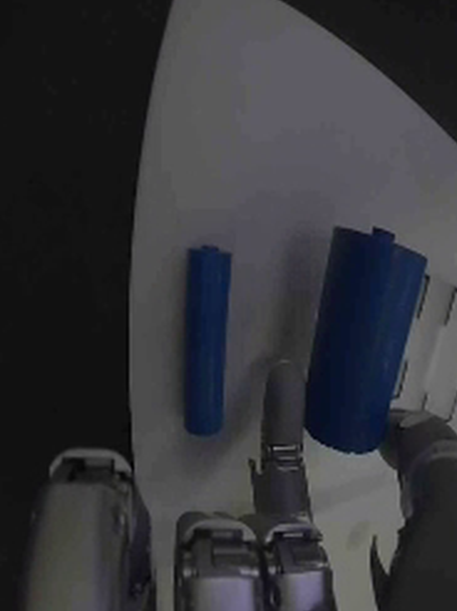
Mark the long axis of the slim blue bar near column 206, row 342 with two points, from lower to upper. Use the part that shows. column 203, row 435 and column 212, row 247
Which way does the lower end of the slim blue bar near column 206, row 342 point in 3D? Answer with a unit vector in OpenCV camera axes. [-0.09, 0.98, 0.16]
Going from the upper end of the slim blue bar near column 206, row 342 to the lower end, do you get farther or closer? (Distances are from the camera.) Farther
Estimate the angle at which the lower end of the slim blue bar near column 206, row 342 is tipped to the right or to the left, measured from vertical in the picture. 3 deg left
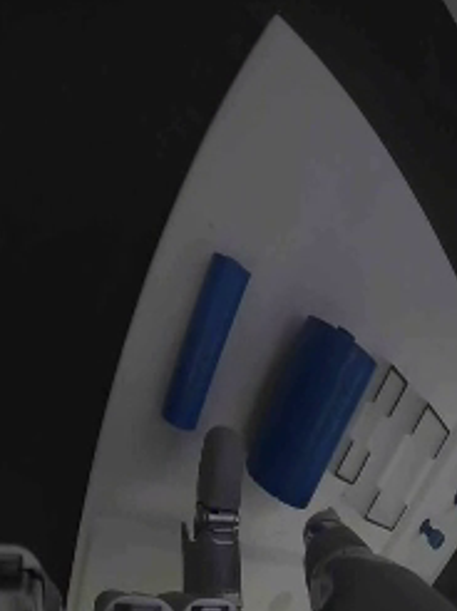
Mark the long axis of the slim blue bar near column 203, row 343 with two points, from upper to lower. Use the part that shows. column 234, row 260 and column 176, row 426
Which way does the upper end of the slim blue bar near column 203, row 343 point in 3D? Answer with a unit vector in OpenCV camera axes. [0.41, -0.91, 0.01]
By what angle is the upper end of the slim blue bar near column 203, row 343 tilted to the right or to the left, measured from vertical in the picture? 19 deg right
